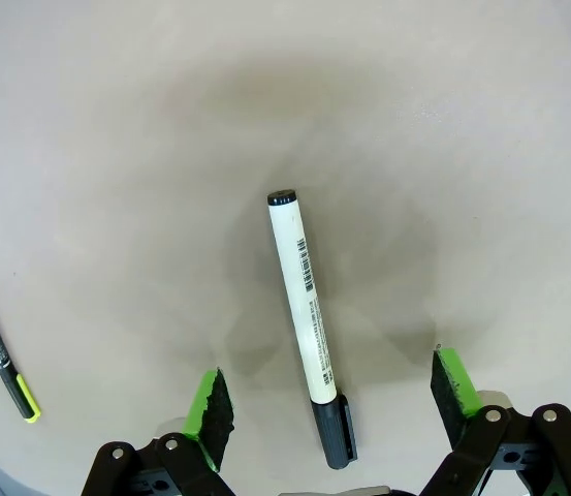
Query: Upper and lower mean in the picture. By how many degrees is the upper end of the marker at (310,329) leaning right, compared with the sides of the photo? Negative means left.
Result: -14
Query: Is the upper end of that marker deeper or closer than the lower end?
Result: Closer.
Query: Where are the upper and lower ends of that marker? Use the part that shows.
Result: (276,191) and (344,467)
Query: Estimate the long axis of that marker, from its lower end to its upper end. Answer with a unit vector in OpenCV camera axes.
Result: [-0.23, -0.92, -0.32]
